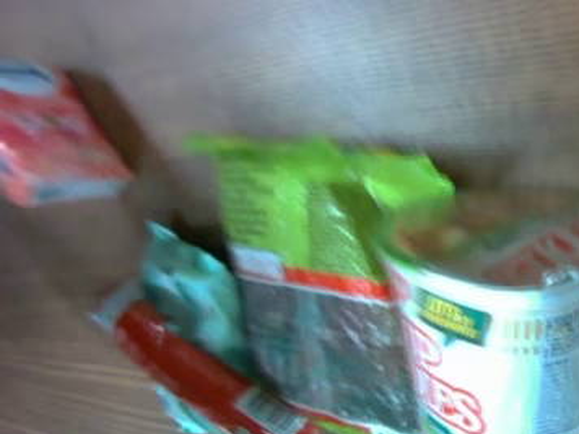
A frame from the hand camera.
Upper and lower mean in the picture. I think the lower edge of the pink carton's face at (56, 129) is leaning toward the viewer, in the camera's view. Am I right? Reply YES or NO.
YES
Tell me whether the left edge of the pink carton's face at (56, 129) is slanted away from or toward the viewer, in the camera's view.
toward
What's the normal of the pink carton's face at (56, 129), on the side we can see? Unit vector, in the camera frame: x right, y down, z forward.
(0.56, -0.51, -0.65)
